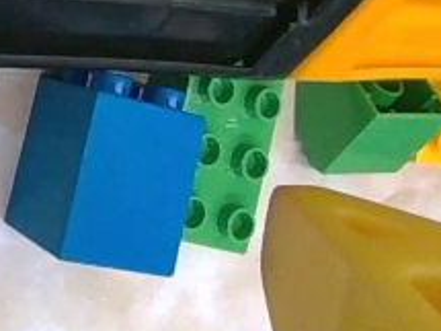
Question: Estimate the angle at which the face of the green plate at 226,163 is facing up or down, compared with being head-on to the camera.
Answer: Down by 12°.

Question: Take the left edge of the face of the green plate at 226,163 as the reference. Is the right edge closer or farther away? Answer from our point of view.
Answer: Farther away.

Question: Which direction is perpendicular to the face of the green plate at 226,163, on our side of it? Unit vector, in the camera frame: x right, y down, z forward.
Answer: [0.61, 0.17, -0.77]

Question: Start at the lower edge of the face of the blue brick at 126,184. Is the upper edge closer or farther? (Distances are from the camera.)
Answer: Closer.

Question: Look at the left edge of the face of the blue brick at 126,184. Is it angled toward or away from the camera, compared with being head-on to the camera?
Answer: Toward.

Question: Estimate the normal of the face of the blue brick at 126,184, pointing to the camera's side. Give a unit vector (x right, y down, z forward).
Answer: [0.59, 0.18, -0.79]

